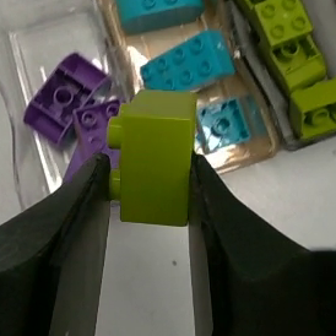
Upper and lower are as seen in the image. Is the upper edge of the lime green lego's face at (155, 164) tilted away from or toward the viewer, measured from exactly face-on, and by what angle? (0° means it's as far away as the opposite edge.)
24° toward
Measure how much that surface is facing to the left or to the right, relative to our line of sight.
9° left
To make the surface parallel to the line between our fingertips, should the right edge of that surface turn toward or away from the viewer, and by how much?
Turn it 6° away from the viewer
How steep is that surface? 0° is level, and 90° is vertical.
28°
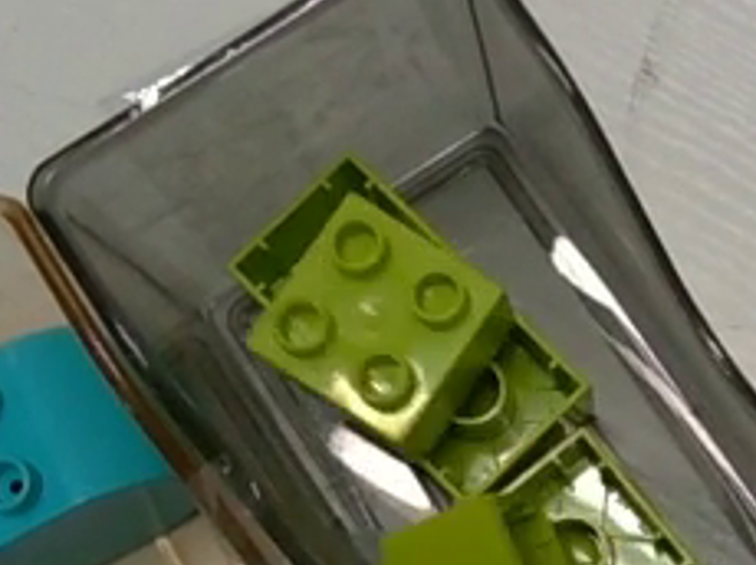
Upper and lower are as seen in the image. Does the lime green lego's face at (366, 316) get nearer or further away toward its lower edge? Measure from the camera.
Nearer
